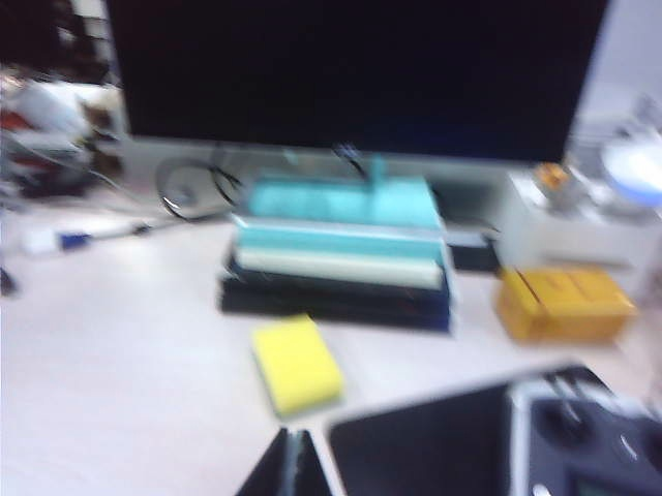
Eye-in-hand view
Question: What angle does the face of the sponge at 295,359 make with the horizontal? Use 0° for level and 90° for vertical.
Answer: 1°

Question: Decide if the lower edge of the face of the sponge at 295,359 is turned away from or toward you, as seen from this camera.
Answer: toward me

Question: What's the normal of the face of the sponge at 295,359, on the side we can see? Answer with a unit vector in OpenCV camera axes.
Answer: (0.04, -0.83, -0.56)

